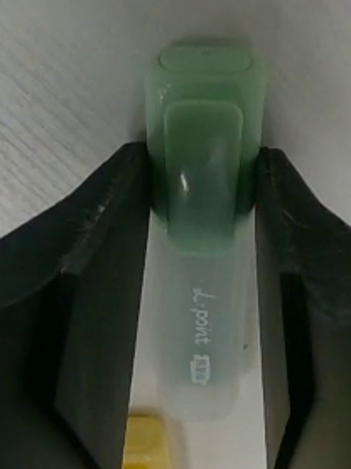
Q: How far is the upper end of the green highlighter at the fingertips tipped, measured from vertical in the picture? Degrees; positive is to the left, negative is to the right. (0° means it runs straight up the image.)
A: 0
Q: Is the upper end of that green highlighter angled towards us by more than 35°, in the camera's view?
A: Yes
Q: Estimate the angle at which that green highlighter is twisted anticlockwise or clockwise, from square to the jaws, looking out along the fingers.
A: 1° clockwise
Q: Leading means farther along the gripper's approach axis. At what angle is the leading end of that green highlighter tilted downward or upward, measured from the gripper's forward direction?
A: 72° up
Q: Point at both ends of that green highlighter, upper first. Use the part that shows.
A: <199, 42> and <198, 419>
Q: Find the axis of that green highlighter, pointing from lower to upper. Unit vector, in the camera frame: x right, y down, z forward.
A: (-0.02, -0.70, -0.71)
